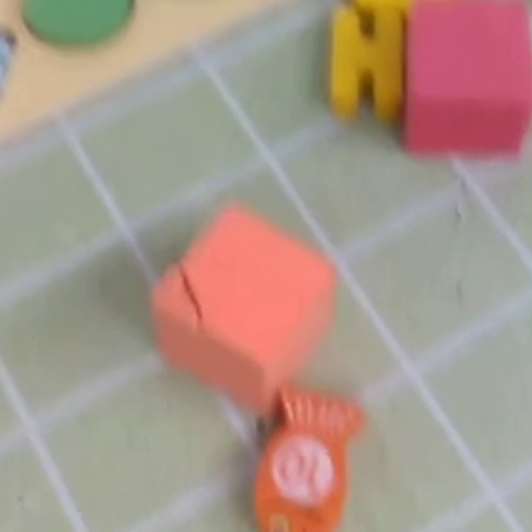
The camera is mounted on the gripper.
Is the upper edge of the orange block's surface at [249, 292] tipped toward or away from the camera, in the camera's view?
away
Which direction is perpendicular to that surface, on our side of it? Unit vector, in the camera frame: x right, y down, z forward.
[0.01, -0.42, -0.91]
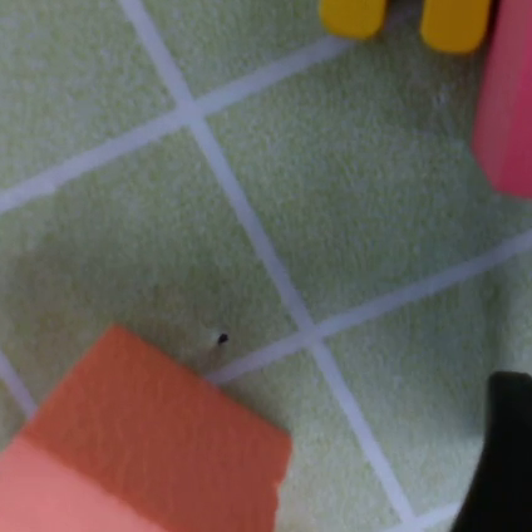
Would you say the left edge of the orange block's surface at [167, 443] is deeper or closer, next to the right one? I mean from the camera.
closer
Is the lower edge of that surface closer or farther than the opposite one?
closer
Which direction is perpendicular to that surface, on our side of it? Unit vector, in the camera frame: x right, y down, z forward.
[0.58, -0.73, -0.36]
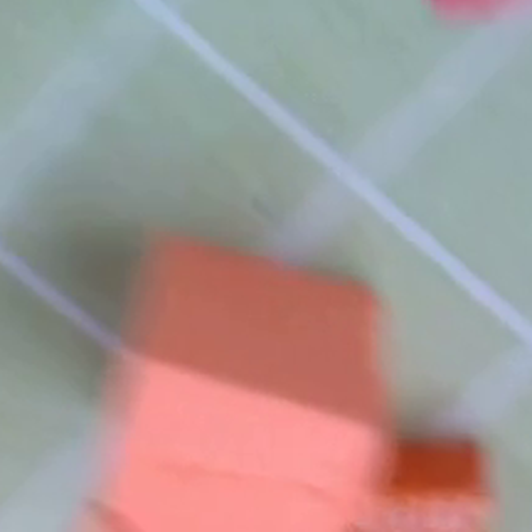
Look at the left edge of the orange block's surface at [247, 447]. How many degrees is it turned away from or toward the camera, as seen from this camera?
5° away
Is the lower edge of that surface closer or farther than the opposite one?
farther
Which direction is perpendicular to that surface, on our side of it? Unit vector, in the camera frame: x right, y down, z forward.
[-0.06, 0.49, -0.87]
